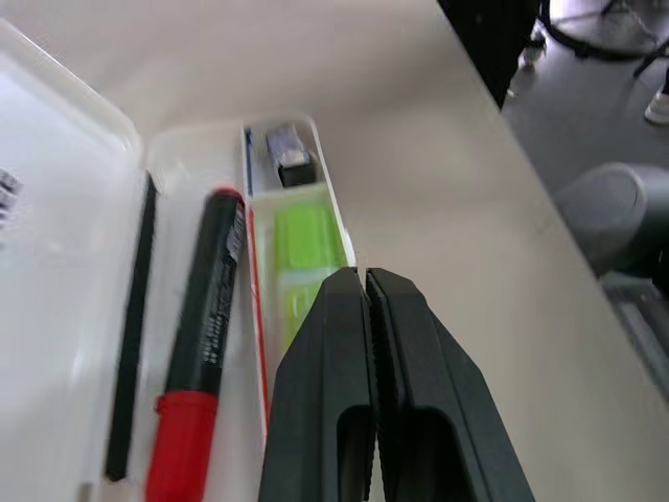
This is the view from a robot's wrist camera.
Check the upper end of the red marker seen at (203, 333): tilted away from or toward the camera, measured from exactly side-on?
away
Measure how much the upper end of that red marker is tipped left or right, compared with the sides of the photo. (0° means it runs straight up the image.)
10° right
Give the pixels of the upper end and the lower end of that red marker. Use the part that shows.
(228, 189) and (174, 501)
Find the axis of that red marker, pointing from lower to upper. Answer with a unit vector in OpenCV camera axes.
(-0.03, -0.80, 0.60)
